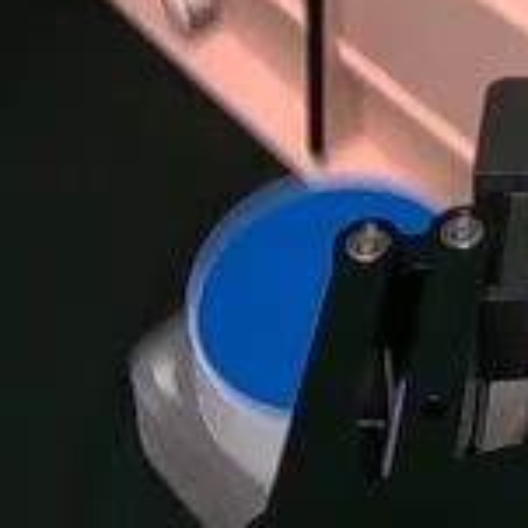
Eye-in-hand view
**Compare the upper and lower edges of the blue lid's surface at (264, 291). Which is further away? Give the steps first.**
Normal (right, down, forward): x=-0.07, y=-0.61, z=-0.79
Result: the upper edge

